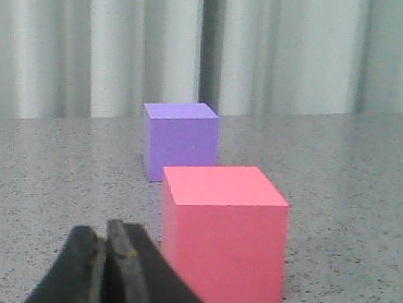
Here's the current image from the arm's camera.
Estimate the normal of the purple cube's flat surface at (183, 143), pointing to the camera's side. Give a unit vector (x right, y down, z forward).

[0.19, 0.35, -0.92]

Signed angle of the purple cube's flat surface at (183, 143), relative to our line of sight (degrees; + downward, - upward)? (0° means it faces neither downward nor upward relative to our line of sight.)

20

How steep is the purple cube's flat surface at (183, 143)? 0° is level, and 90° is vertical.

87 degrees

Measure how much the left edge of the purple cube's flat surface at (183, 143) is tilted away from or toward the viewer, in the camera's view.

10 degrees toward

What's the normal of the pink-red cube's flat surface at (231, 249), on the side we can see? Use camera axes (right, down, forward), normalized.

[0.15, 0.33, -0.93]

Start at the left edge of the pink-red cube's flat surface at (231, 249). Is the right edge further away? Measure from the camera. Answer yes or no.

yes

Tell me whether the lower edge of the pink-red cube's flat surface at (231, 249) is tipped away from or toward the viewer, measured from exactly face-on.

away

